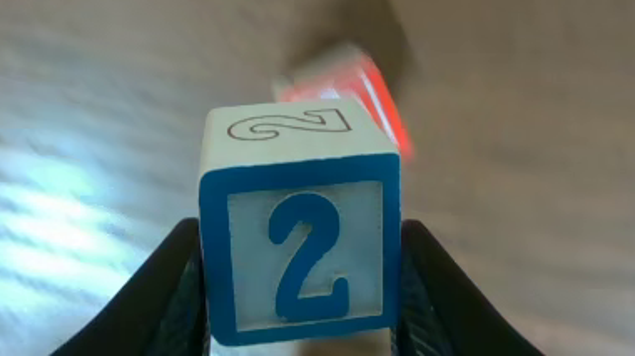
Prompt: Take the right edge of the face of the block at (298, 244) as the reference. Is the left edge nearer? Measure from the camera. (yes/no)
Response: yes

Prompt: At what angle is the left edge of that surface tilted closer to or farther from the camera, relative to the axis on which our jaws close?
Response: closer to the camera by 8 degrees

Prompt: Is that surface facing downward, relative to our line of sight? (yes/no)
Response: yes

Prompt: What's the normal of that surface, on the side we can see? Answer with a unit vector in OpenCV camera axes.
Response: x=0.18, y=0.34, z=-0.92

